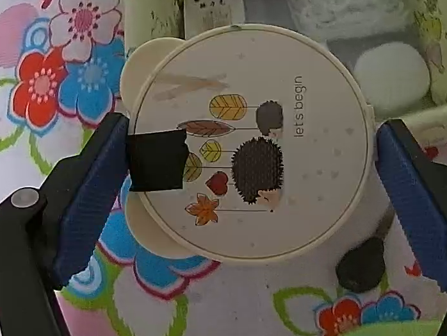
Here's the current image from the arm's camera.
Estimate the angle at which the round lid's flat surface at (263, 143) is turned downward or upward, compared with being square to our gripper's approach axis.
Up by 34 deg.
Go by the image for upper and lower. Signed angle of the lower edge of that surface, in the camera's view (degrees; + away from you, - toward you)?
0
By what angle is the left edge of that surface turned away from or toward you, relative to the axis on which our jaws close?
Away by 1 deg.
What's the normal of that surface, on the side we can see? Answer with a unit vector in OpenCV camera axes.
[-0.07, 0.07, -1.00]
